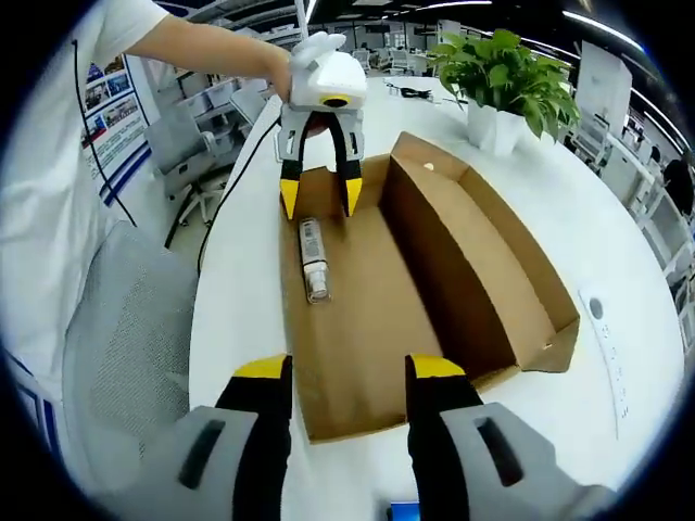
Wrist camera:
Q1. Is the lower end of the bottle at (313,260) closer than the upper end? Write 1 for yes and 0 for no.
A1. 1

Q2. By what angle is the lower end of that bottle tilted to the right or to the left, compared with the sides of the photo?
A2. 9° to the right

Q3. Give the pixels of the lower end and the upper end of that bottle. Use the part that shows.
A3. (320,302) and (307,218)

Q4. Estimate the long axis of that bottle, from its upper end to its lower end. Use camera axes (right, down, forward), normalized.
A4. (0.21, 0.83, -0.52)

